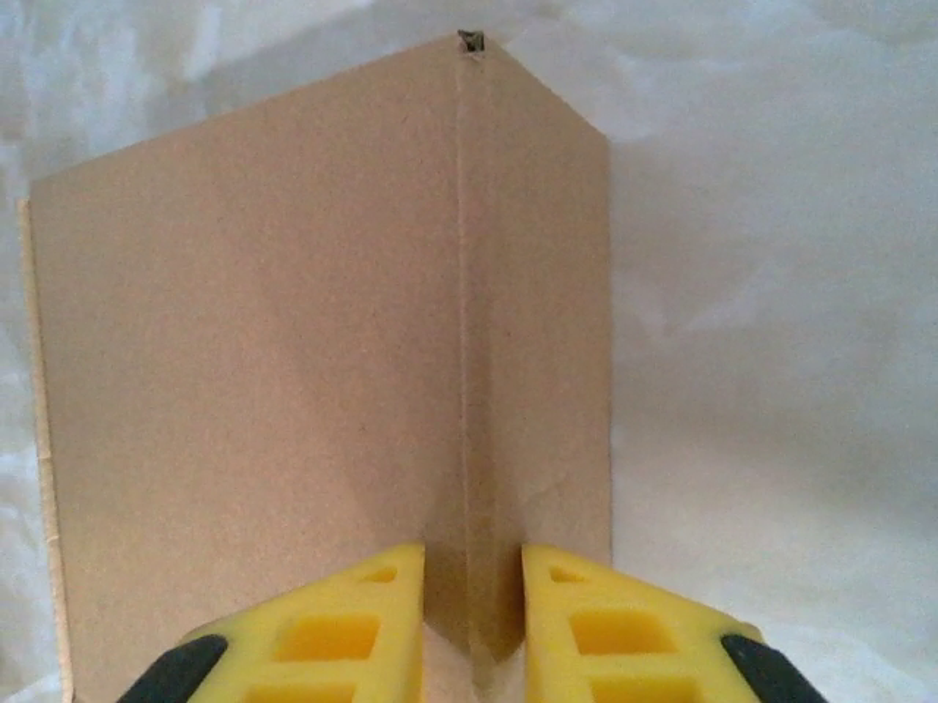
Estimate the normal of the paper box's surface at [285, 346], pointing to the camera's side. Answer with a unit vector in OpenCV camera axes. (-0.52, 0.07, -0.85)
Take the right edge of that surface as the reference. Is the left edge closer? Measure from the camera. no
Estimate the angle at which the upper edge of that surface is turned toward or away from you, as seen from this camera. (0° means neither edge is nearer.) toward me by 6 degrees
